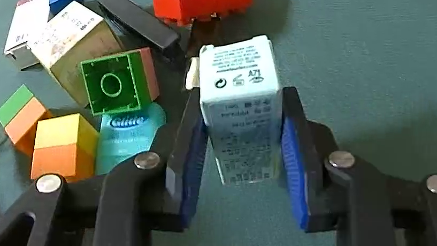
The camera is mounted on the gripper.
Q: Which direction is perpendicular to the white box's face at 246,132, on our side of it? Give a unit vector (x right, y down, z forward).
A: (0.02, 0.77, -0.64)
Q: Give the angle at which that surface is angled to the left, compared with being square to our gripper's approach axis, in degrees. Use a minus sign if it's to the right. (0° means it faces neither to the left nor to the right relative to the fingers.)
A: -4
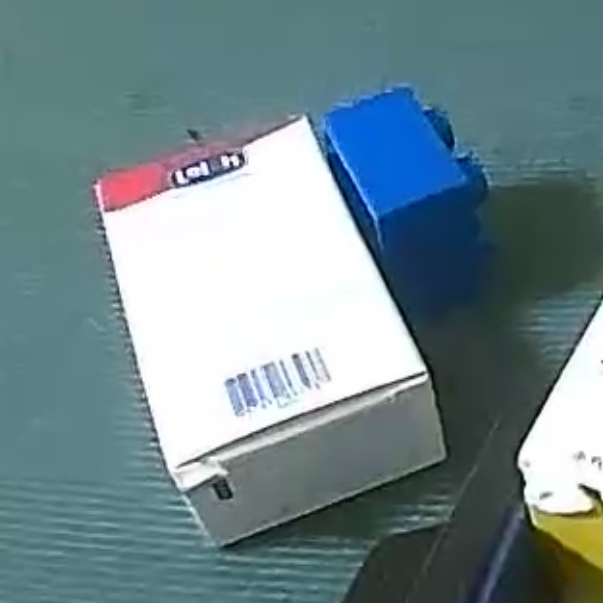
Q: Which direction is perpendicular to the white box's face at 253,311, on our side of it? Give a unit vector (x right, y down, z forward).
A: (-0.22, -0.66, -0.72)
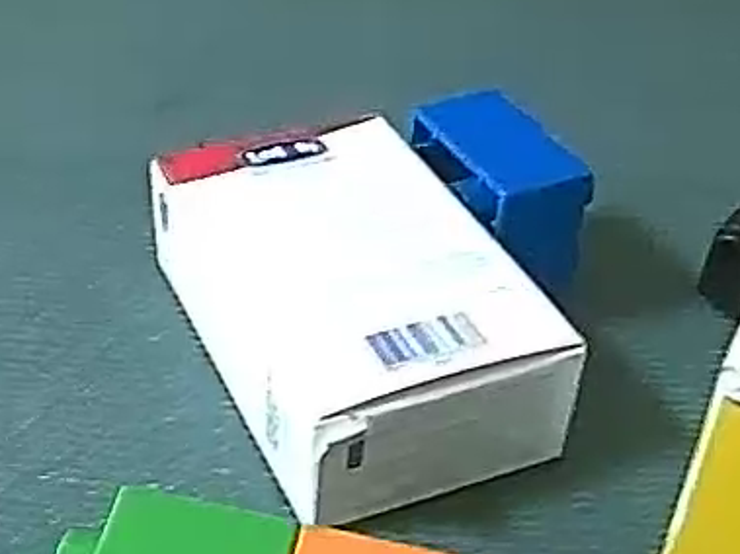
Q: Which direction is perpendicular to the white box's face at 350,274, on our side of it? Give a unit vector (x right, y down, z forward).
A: (0.03, -0.79, -0.61)
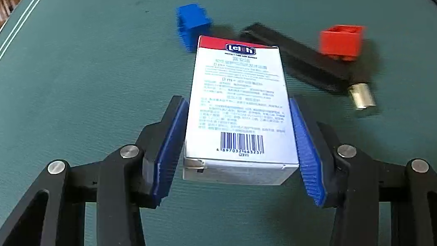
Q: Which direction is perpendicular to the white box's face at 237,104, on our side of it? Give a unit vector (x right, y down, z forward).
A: (0.18, -0.51, -0.84)
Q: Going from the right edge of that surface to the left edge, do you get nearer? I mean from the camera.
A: yes
